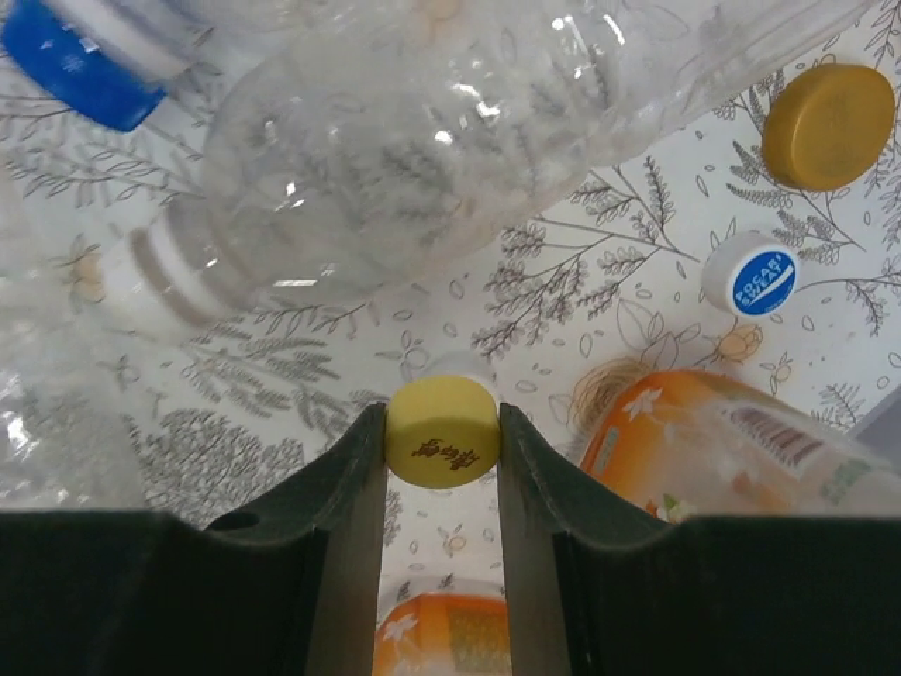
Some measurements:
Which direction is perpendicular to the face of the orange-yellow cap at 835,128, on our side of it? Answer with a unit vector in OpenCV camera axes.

(0.15, 0.41, -0.90)

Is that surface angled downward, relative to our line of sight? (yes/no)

yes

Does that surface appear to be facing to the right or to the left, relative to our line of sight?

to the right

